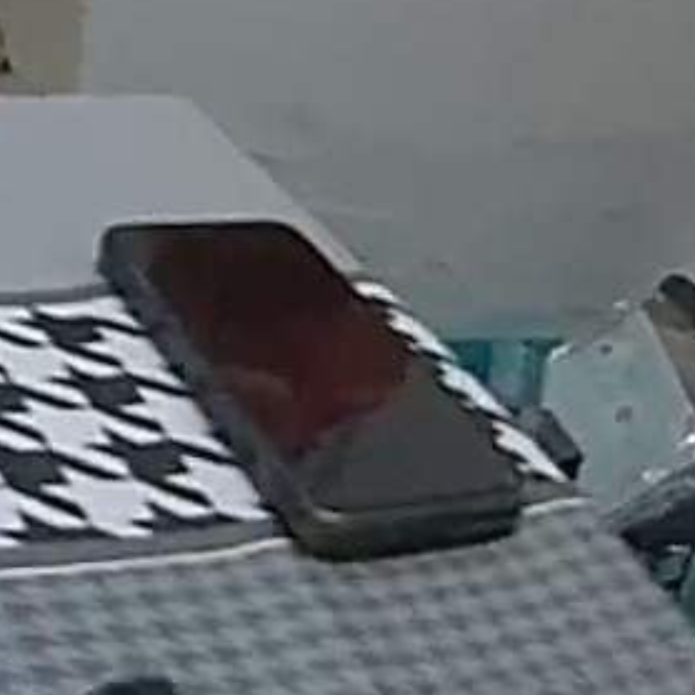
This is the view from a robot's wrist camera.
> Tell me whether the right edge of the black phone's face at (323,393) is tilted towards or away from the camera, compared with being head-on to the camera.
away
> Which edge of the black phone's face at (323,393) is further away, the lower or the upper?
upper
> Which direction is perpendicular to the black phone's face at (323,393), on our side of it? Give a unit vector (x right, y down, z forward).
(0.22, -0.86, -0.47)
